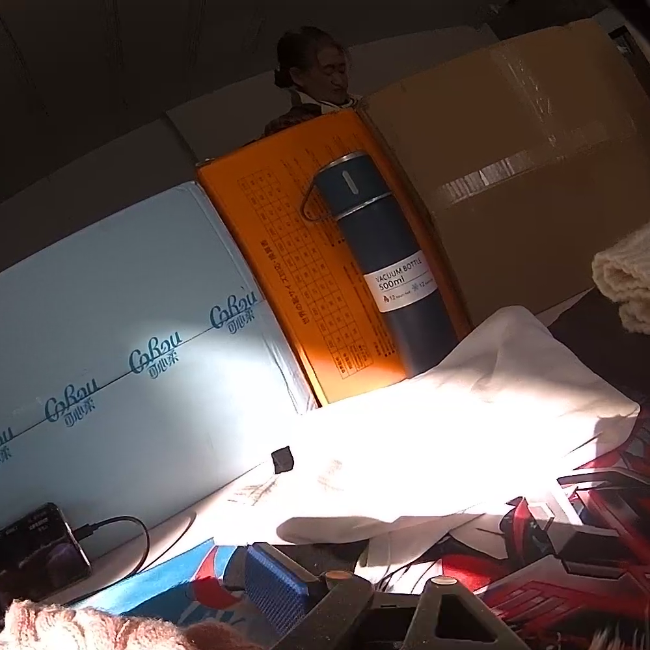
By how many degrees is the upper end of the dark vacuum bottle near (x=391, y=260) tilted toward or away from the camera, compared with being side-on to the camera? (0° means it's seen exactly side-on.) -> Toward the camera by 6 deg
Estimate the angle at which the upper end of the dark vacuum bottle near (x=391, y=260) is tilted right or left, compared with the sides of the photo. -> Left by 26 deg
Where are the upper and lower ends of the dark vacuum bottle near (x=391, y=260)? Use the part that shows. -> (x=335, y=160) and (x=436, y=366)
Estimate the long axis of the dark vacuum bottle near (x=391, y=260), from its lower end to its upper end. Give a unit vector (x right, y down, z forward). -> x=-0.43, y=-0.89, z=-0.16
